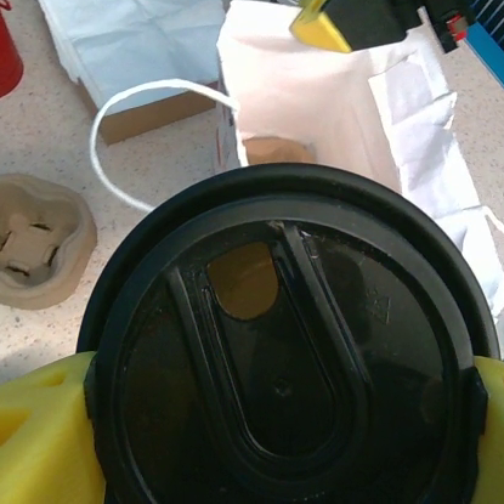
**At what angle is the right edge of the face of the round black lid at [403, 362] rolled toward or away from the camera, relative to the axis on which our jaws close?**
Away from the camera by 2°.

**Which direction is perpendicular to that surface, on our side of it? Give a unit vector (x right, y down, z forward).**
x=-0.03, y=-0.04, z=-1.00

